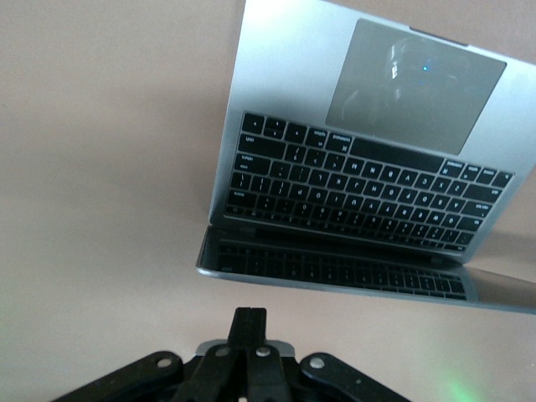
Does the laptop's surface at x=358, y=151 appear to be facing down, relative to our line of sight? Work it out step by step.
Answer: Normal (right, down, forward): [0.07, 0.48, -0.88]
Result: Yes.
